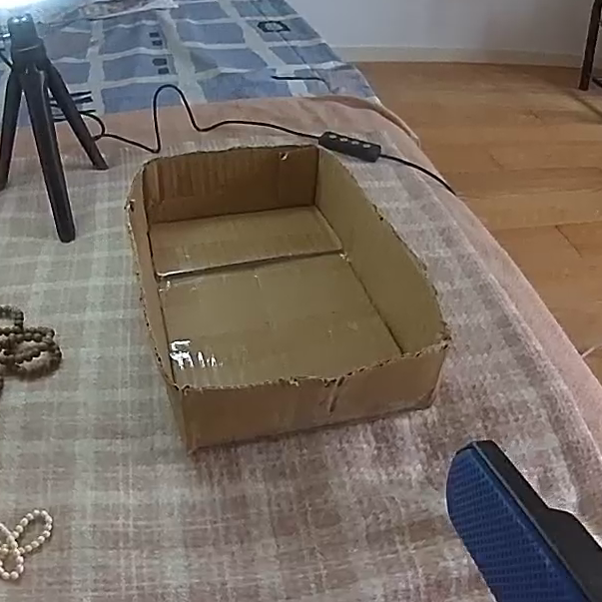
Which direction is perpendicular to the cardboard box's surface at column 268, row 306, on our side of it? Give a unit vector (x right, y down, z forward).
x=0.03, y=-0.76, z=-0.65
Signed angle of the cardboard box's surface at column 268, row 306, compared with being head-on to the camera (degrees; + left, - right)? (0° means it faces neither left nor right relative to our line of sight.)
0
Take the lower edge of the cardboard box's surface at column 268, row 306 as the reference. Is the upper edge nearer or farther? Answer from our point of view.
farther
